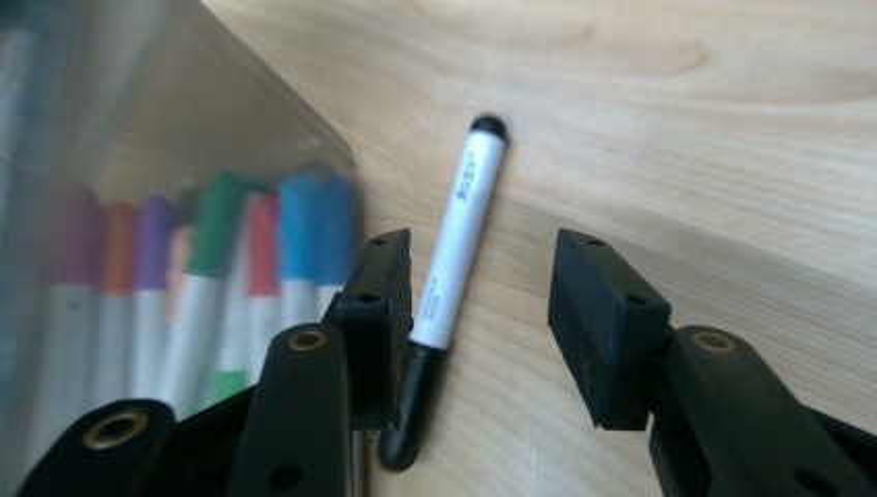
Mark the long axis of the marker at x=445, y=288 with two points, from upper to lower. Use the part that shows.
x=488, y=115 and x=398, y=471
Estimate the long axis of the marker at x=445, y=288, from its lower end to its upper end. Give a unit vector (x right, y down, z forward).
(0.25, -0.97, 0.08)
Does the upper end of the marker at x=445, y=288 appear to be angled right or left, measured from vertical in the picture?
Right
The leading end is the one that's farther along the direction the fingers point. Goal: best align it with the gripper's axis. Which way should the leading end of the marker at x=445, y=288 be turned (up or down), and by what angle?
Turn it down by 68°
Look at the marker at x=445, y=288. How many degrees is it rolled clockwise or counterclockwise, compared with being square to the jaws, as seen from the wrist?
Clockwise by 15°
